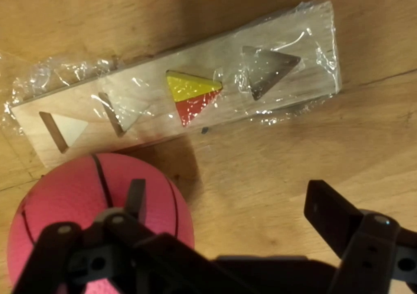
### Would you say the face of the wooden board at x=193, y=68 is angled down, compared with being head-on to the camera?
Yes.

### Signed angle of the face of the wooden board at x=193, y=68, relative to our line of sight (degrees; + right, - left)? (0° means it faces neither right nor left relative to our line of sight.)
-2

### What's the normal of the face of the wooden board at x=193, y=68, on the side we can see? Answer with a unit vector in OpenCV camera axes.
x=0.00, y=0.45, z=-0.89

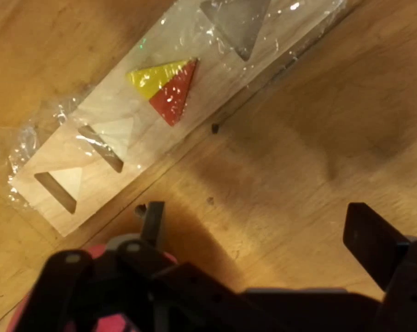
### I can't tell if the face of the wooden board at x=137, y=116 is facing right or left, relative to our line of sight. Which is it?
Left.

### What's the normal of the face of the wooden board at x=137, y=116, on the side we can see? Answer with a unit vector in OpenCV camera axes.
x=-0.16, y=0.35, z=-0.92

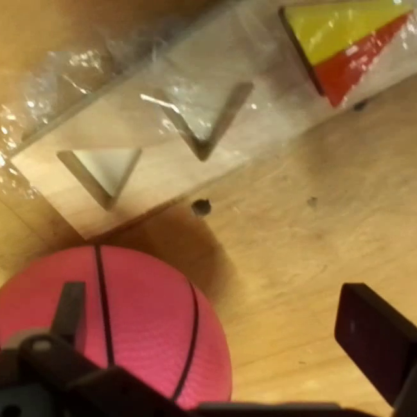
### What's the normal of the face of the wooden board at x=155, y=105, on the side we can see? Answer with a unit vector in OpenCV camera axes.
x=0.00, y=0.58, z=-0.81

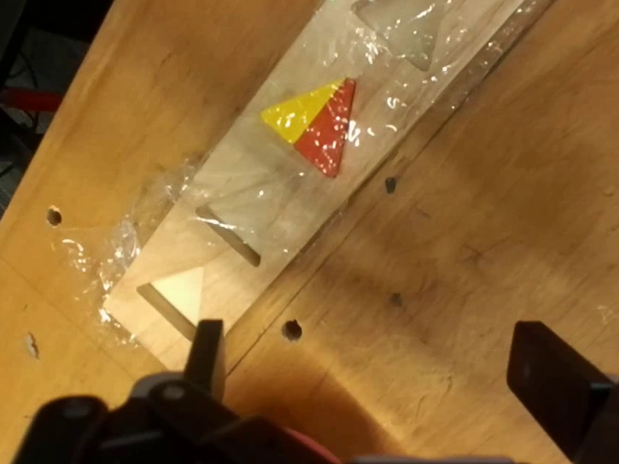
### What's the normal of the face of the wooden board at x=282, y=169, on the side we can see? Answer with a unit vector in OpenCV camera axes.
x=-0.24, y=0.17, z=-0.96

